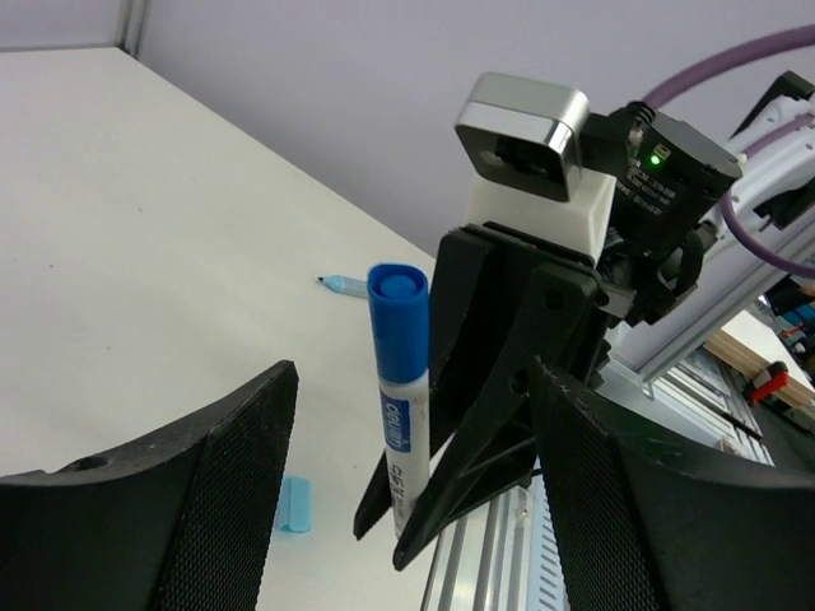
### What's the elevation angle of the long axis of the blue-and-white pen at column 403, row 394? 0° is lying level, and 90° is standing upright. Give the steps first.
Ends: upper column 394, row 263; lower column 412, row 535
Axis, lower to upper (right, down, forward): (-0.03, -0.74, -0.68)
Up: (0.48, -0.69, -0.55)
Result: 59 deg

